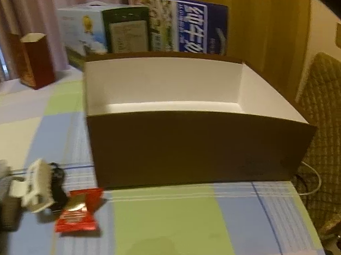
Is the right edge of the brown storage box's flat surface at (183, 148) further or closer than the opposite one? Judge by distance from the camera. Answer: further
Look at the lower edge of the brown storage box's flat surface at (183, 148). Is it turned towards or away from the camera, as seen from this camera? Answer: away
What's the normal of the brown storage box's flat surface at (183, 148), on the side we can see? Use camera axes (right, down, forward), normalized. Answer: x=0.26, y=0.55, z=-0.79
